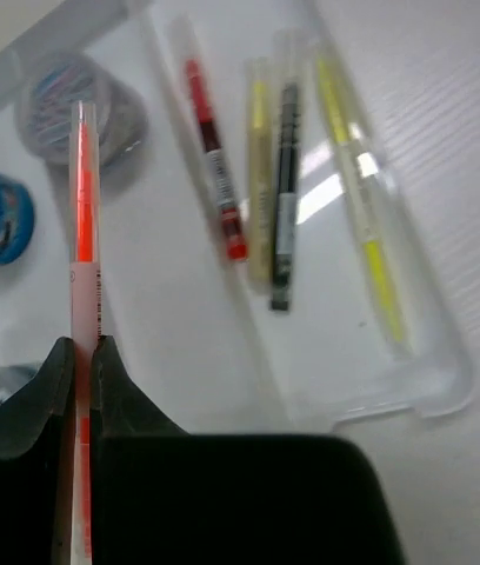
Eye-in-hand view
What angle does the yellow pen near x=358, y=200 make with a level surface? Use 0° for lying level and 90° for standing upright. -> 2°
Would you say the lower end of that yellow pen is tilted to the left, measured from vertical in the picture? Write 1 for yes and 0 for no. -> 0
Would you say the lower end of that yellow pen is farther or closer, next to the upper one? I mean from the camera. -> closer
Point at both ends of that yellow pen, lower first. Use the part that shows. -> x=399, y=350 and x=316, y=49
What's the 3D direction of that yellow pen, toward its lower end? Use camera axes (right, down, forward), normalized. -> [0.22, 0.97, -0.09]
